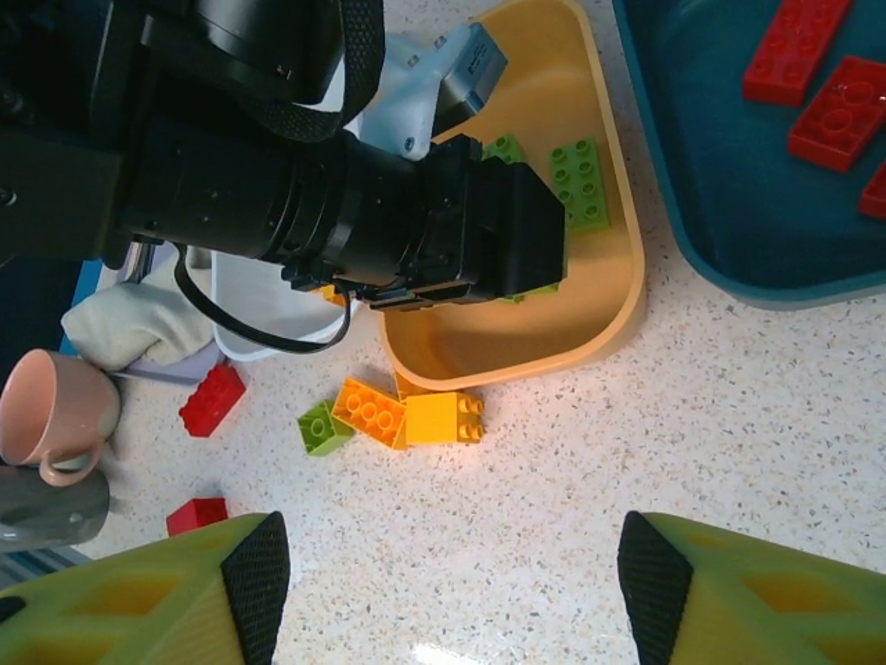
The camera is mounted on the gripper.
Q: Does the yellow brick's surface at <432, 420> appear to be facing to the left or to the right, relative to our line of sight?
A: left
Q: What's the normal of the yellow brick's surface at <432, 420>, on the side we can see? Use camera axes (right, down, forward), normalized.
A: [-0.50, -0.21, -0.84]
